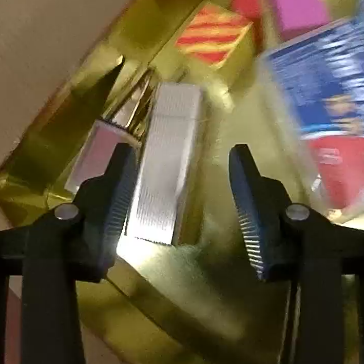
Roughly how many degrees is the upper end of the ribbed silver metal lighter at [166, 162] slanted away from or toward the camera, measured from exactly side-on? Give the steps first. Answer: Ends: upper [184, 83]; lower [148, 240]
Axis, lower to upper (right, down, forward): [0.21, -0.97, 0.08]
Result: 8 degrees away from the camera
